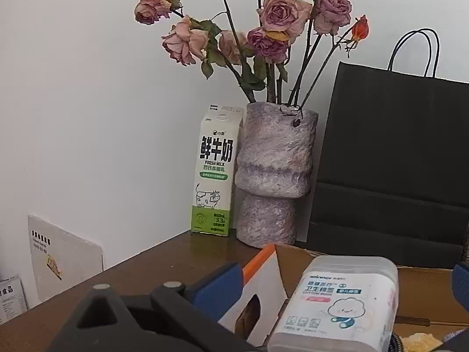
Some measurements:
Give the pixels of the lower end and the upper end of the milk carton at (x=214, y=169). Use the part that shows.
(x=210, y=234) and (x=222, y=105)
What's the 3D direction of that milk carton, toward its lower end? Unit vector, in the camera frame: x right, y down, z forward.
(-0.10, 0.99, 0.09)
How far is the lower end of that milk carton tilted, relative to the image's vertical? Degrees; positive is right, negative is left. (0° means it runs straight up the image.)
-6
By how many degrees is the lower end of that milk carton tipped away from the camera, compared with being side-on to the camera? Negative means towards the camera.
5
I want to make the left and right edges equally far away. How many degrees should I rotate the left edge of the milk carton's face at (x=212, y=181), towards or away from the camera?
turn it 13 deg towards the camera
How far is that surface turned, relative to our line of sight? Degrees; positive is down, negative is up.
6
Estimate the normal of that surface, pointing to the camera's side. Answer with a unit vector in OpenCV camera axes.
(-0.16, 0.08, -0.98)
